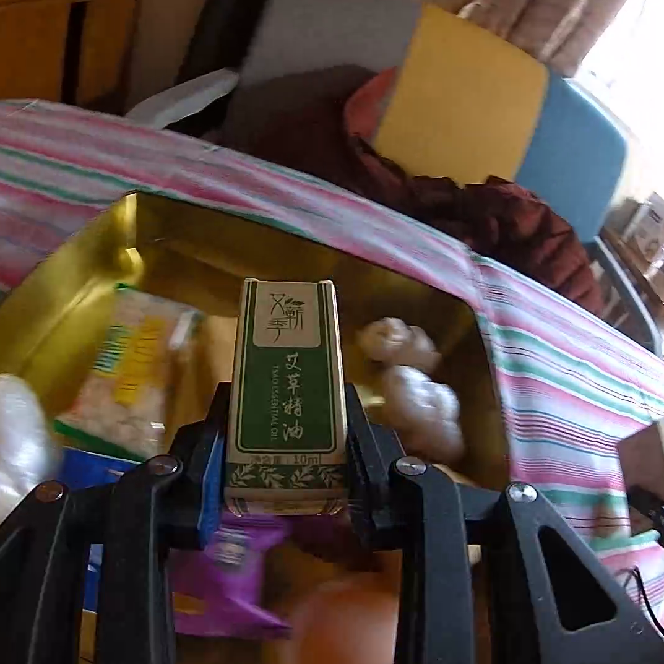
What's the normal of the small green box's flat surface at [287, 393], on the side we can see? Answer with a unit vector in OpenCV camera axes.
[0.09, -0.57, -0.82]
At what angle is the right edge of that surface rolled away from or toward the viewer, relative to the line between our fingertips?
toward by 1 degree
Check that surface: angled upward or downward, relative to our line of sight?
up
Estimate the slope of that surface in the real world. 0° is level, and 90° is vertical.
17 degrees
